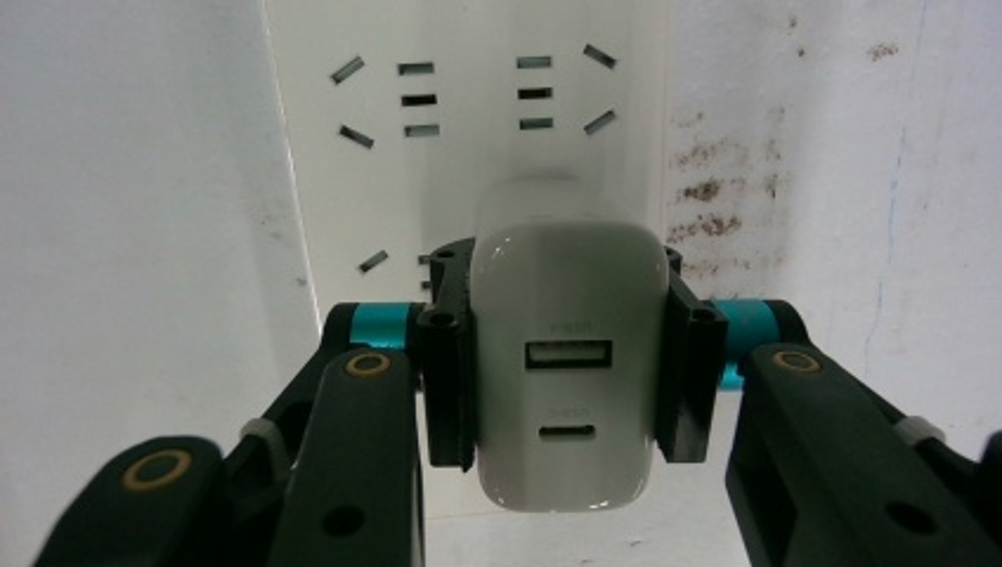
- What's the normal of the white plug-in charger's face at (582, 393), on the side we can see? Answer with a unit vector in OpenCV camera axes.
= (0.05, 0.27, -0.96)
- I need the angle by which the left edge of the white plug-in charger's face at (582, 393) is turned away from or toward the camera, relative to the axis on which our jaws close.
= Toward by 3°.
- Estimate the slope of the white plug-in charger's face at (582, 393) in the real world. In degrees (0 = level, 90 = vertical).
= 2°.
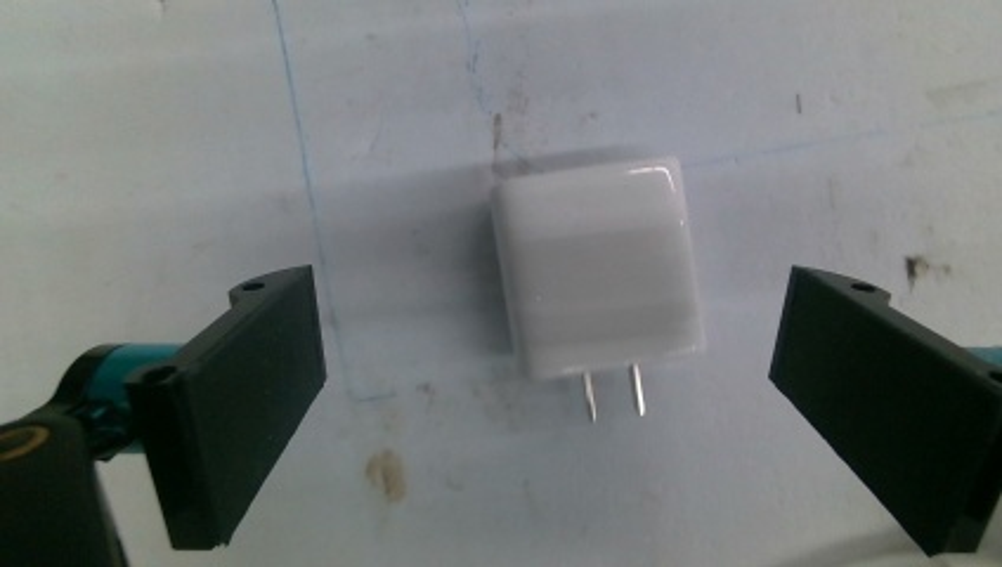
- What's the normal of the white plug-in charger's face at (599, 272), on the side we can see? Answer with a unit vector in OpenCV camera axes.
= (0.04, 0.05, -1.00)
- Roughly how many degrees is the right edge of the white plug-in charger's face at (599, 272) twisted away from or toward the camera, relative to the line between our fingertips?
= Away by 2°.
